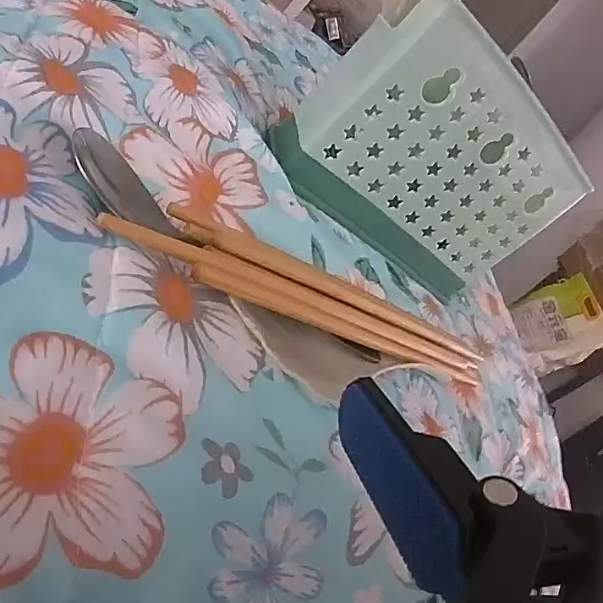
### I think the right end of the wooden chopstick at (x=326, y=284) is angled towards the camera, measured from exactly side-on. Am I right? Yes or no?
no

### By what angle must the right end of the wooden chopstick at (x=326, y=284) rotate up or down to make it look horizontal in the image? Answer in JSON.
{"turn": "up", "degrees": 25}

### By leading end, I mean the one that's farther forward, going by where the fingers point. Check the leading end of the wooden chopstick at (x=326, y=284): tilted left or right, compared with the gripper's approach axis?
right

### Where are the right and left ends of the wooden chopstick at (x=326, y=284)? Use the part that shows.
(x=482, y=358) and (x=166, y=211)

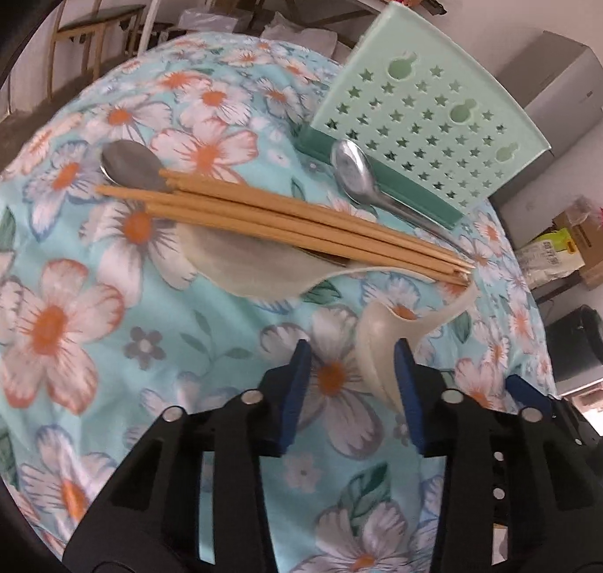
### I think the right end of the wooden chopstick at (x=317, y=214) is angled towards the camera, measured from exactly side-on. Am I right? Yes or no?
no

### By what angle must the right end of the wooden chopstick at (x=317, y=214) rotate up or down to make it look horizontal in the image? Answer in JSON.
{"turn": "up", "degrees": 16}

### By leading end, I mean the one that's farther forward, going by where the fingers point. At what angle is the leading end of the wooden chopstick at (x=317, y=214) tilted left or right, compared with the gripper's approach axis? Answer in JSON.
{"direction": "right", "degrees": 62}

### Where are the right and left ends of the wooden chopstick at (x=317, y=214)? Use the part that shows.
(x=474, y=265) and (x=158, y=176)

